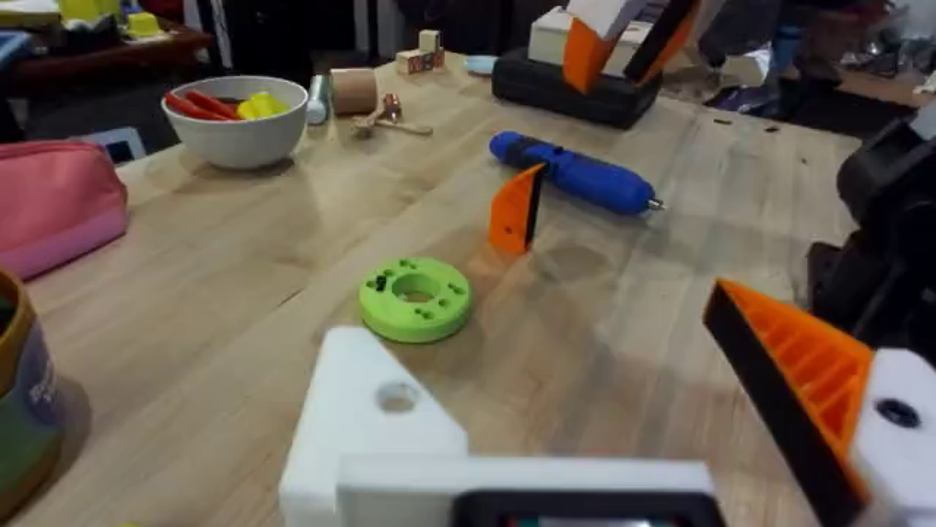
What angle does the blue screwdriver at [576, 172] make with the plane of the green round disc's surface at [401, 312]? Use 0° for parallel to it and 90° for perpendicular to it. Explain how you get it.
Ends: right [664, 209]; left [492, 137]
Axis, left to right (right, down, forward): [0.72, 0.44, -0.54]
Other normal: [0.07, -0.80, -0.59]
Result: 1°
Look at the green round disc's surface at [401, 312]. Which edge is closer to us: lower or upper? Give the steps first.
Normal (right, down, forward): [0.07, -0.80, -0.59]
Result: The lower edge
